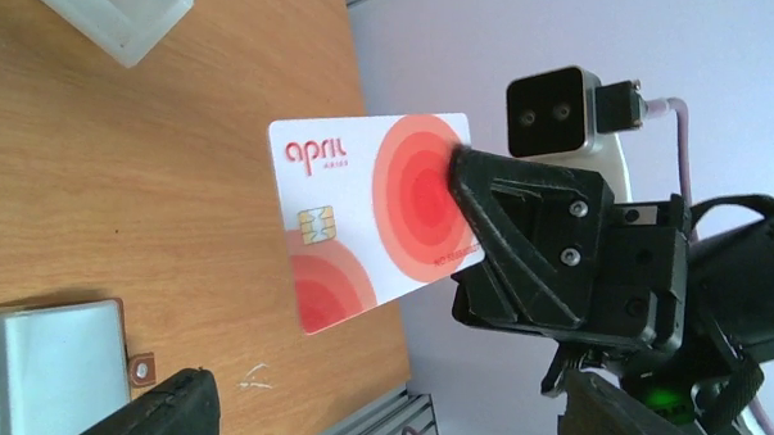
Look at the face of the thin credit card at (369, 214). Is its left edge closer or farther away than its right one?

closer

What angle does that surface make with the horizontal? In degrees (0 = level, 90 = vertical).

22°

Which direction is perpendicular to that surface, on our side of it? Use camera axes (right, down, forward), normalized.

x=0.75, y=-0.02, z=-0.67

